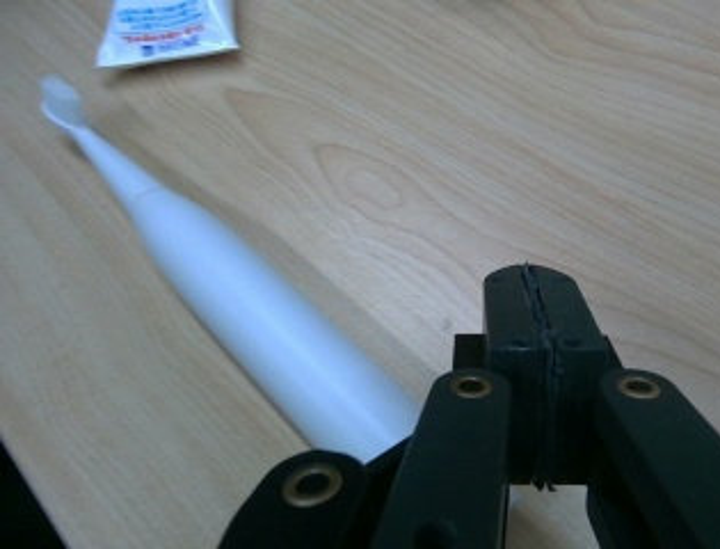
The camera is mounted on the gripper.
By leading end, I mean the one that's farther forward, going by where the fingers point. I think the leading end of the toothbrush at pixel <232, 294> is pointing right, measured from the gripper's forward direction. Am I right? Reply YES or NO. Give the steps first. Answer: Ends: upper <36, 82>; lower <385, 458>
Axis, lower to upper (right, down, forward): [-0.61, -0.54, 0.58]
Fingers: [0.23, -0.31, 0.92]
Result: NO
